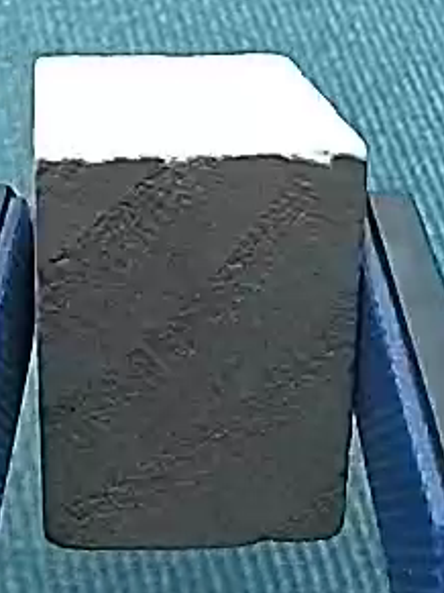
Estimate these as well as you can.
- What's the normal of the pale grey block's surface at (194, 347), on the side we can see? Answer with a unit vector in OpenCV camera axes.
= (0.10, 0.40, -0.91)
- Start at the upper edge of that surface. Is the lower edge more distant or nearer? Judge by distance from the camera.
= More distant.
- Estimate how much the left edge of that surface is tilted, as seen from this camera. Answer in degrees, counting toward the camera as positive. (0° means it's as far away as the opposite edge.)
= 5
